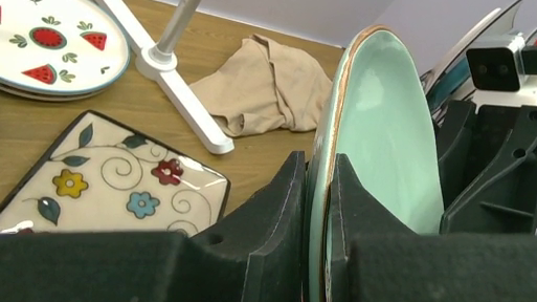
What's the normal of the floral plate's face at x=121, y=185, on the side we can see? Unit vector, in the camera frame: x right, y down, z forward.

(0.50, -0.53, -0.68)

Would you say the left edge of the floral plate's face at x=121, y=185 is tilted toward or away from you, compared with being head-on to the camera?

toward

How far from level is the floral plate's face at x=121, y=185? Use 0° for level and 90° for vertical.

1 degree

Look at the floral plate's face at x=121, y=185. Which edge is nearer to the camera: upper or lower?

lower

